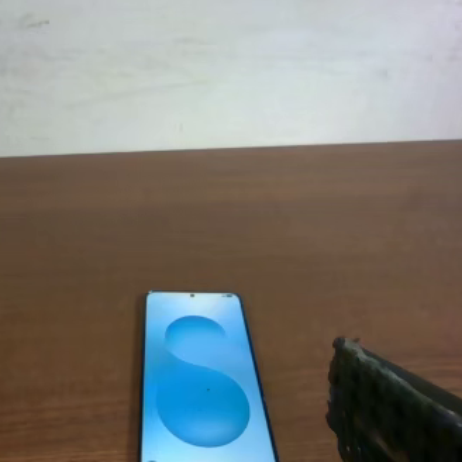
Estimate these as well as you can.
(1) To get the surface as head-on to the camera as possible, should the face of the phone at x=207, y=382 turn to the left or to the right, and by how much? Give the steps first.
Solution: Normal (right, down, forward): (0.10, -0.83, -0.55)
Result: Turn it 6 degrees left
